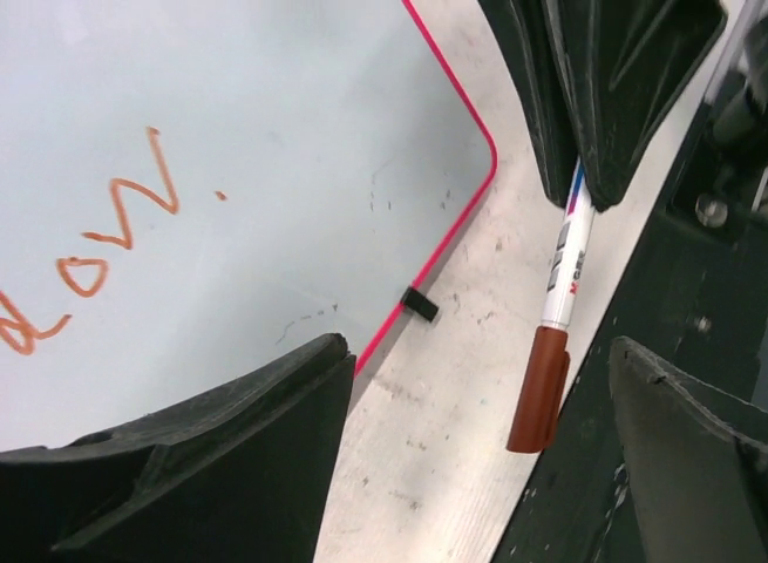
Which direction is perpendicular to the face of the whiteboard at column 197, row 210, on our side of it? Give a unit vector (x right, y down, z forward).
(0.60, 0.04, -0.80)
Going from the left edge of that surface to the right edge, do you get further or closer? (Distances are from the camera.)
Further
